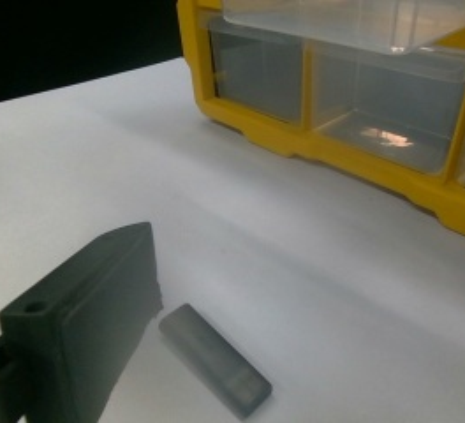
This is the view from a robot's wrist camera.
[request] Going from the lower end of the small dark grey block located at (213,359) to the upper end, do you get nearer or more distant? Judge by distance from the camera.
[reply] more distant
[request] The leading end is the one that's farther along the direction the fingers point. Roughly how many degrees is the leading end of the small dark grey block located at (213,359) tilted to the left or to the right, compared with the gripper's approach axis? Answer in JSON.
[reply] {"direction": "left", "degrees": 49}
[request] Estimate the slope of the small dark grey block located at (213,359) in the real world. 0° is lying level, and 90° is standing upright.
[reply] 4°
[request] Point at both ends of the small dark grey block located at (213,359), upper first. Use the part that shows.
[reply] (170,312) and (259,407)
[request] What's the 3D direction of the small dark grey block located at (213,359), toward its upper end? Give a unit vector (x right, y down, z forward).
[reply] [-0.63, -0.47, 0.62]
